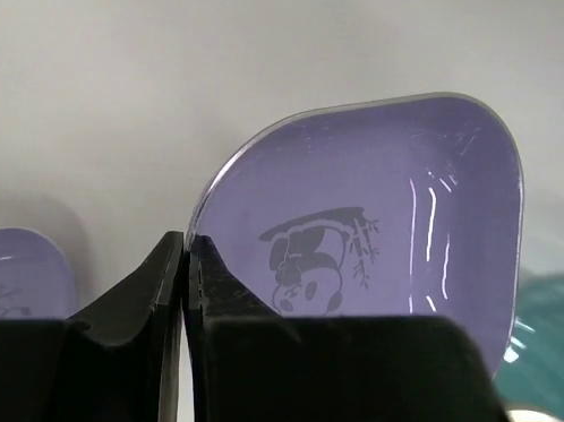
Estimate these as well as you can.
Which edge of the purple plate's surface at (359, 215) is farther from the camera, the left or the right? right
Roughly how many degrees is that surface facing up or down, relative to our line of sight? down by 17 deg
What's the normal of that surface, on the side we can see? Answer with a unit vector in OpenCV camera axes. (0.23, 0.27, -0.94)
